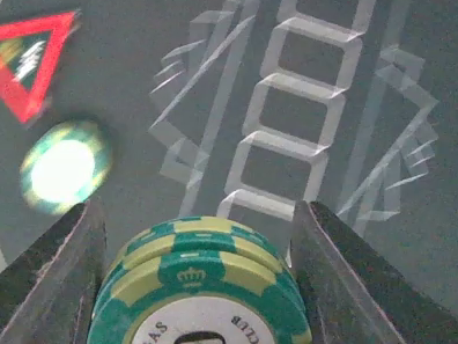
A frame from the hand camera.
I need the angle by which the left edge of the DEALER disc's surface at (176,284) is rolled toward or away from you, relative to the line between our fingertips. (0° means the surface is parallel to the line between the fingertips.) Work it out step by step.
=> Normal (right, down, forward): (0.11, 0.34, -0.93)
Line between the fingertips: (1.00, -0.01, 0.07)
Result: Toward by 3 deg.
